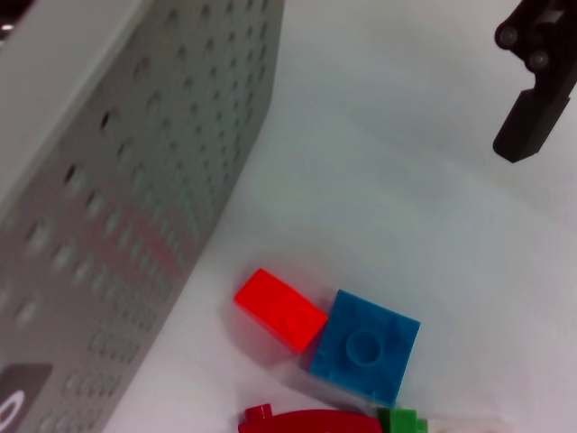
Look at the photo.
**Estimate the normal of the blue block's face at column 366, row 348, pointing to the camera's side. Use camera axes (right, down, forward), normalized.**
x=0.06, y=-0.33, z=-0.94

